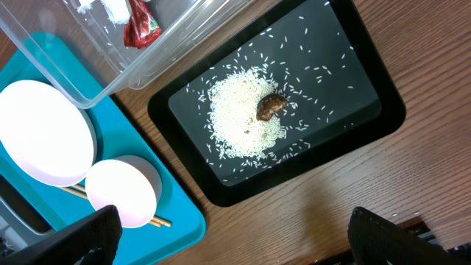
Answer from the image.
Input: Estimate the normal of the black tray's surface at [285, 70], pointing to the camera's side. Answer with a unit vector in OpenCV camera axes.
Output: [-0.19, 0.32, -0.93]
